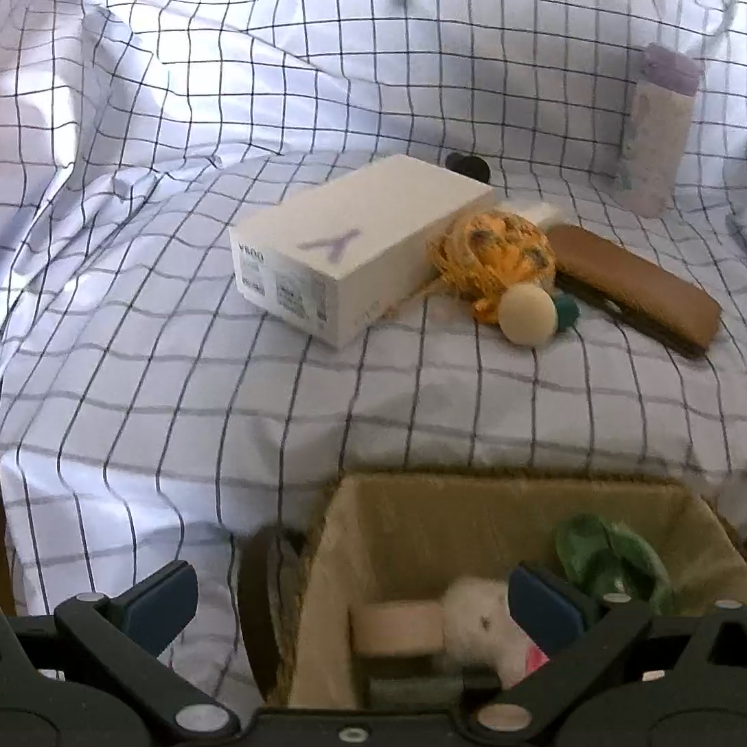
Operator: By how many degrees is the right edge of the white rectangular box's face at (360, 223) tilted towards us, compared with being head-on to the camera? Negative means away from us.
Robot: -3
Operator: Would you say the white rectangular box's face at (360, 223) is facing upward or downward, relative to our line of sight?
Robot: Up.
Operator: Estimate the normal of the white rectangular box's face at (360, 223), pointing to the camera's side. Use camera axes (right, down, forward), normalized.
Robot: (0.05, -0.69, -0.72)
